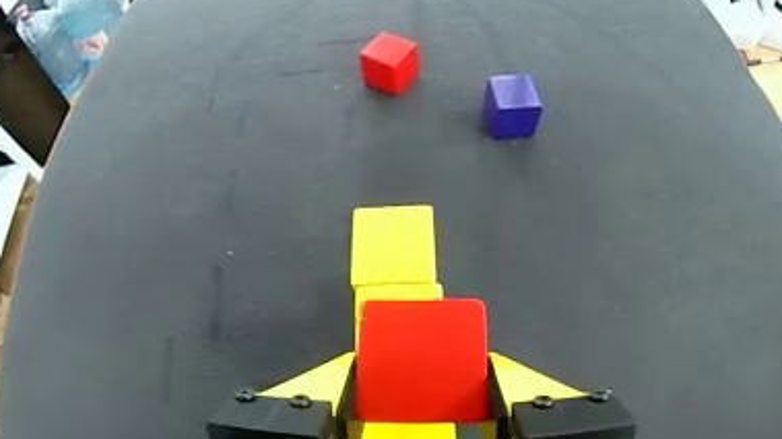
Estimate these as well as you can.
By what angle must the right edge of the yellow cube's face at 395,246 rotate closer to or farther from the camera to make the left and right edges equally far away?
turn it farther from the camera by 5°

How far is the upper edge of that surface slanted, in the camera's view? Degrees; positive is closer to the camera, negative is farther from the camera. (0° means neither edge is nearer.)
-23

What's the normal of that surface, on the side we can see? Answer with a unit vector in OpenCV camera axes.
(-0.09, -0.44, -0.89)

